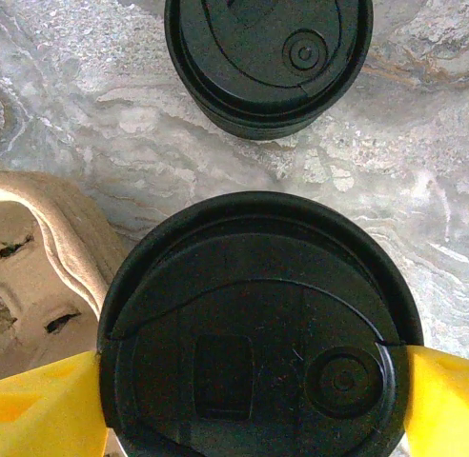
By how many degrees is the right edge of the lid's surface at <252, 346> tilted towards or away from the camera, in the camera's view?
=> Towards by 2°.
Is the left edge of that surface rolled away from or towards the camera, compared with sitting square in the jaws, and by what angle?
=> Away by 1°.
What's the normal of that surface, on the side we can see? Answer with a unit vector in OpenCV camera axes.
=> x=-0.07, y=0.06, z=-1.00
